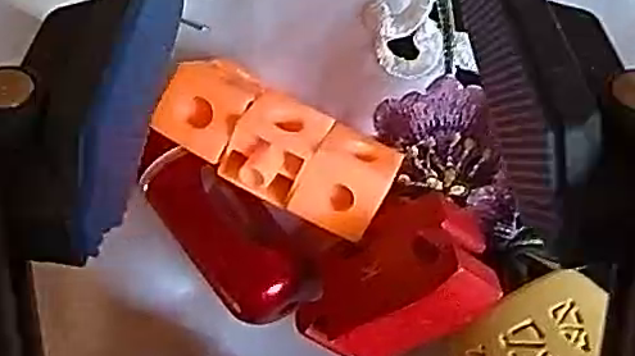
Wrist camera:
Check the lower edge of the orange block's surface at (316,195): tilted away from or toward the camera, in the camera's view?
away from the camera
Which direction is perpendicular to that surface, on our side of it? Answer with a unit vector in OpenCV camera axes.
[-0.28, 0.32, -0.90]
